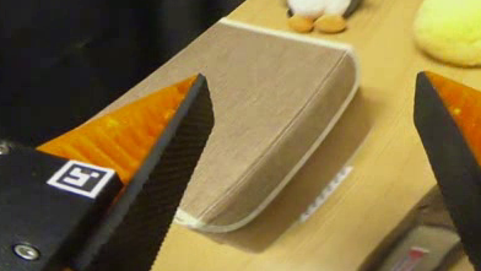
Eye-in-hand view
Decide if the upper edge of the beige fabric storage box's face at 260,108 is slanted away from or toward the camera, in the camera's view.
away

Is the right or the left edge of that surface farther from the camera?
left

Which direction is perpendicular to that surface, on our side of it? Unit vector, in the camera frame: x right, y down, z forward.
[-0.35, -0.50, -0.79]

